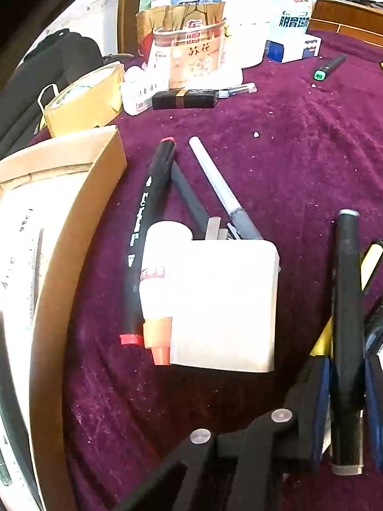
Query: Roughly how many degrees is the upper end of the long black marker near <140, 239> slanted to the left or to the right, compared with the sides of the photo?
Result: 12 degrees to the right
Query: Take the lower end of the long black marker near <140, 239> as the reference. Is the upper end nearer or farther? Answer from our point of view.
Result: Farther
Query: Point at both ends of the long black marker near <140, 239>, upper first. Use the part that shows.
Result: <171, 137> and <129, 344>
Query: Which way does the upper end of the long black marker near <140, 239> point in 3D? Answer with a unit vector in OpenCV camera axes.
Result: [0.08, -0.89, 0.44]
